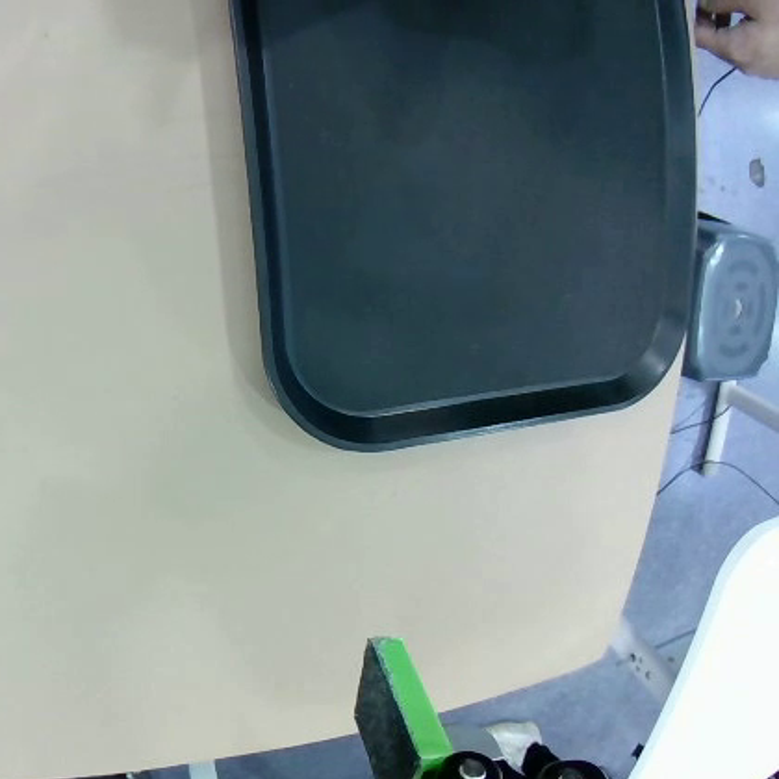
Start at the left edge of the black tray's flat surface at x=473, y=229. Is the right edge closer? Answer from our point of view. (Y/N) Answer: N
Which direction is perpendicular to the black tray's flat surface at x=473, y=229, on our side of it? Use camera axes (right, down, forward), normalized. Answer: (0.39, 0.32, -0.86)
